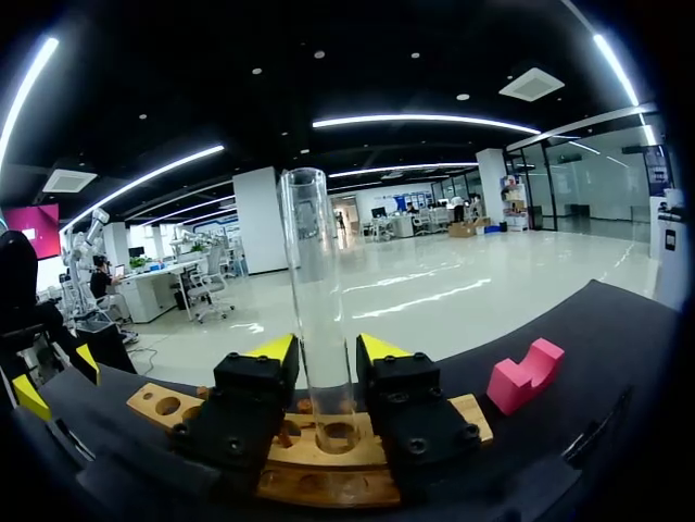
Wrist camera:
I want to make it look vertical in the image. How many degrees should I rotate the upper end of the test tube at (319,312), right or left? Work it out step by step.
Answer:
Ends: upper (302,168); lower (342,452)
Result: turn it right by 8°
